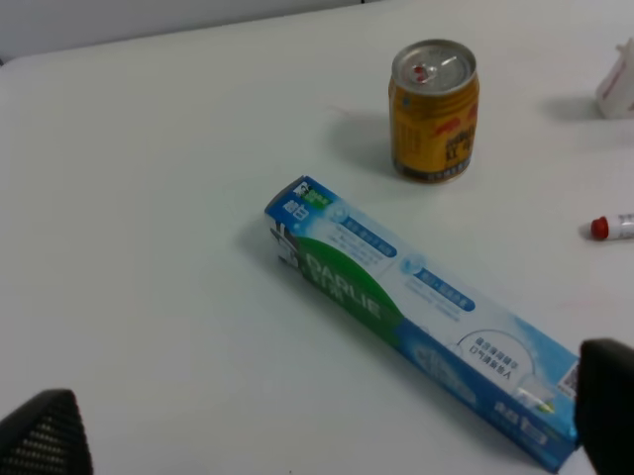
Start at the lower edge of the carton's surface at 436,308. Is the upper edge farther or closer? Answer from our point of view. farther
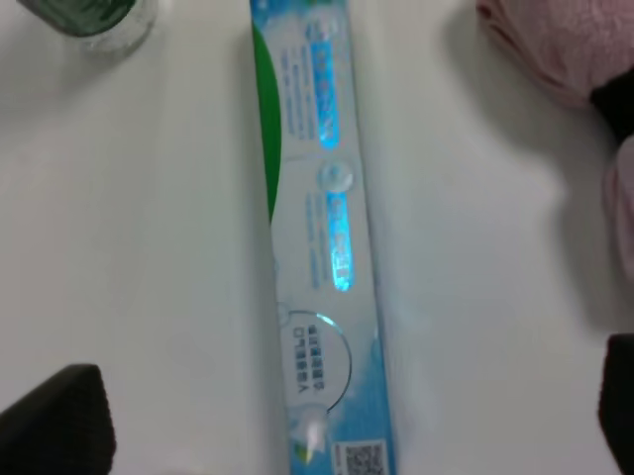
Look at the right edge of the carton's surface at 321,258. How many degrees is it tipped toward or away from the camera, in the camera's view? 5° toward
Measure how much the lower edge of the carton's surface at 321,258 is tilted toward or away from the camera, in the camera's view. 5° toward
